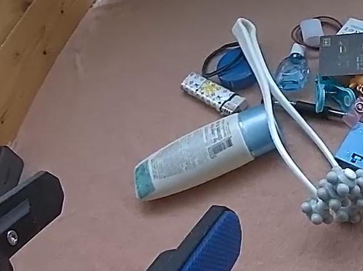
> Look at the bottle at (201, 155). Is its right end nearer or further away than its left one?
Nearer
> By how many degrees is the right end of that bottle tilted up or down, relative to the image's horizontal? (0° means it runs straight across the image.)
Up by 27 deg
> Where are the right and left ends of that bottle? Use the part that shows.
(270, 121) and (133, 190)
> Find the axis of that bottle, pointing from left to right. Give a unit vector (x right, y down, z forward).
(0.85, -0.42, -0.33)
